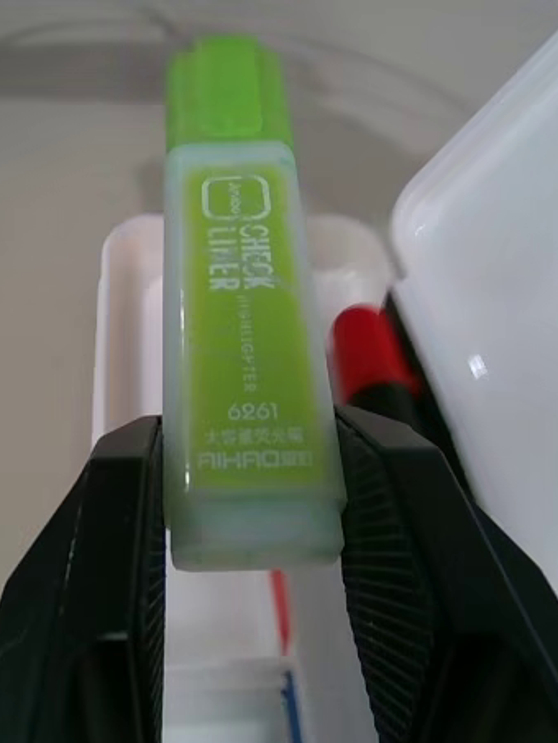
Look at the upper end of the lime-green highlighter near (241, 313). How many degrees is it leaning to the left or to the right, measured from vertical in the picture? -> 5 degrees left
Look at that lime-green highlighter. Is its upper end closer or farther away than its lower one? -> farther away
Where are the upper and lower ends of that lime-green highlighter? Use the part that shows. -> (217, 37) and (262, 568)
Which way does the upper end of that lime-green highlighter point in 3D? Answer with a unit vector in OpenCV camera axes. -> [-0.10, -0.85, 0.52]
